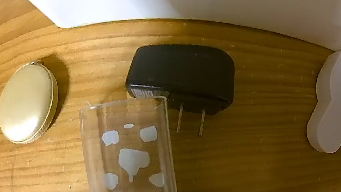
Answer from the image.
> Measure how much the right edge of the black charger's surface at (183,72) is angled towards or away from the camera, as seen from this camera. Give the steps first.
Normal (right, down, forward): (-0.08, -0.25, -0.96)
Result: towards the camera by 1°
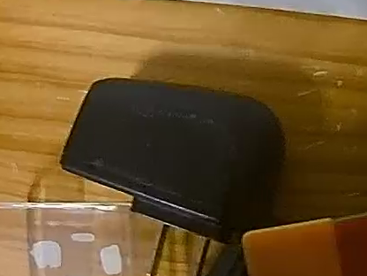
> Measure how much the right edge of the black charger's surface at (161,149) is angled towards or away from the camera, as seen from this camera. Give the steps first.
Normal (right, down, forward): (-0.26, -0.25, -0.93)
Result: towards the camera by 18°
